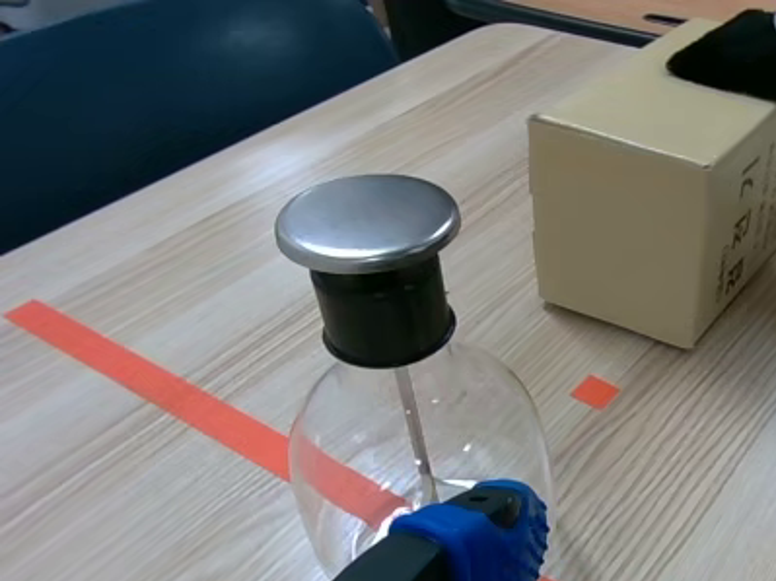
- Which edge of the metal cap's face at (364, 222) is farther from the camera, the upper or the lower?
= The upper edge
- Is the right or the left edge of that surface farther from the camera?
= The left edge
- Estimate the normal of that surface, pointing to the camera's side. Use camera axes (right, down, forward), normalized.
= x=-0.13, y=-0.82, z=-0.56
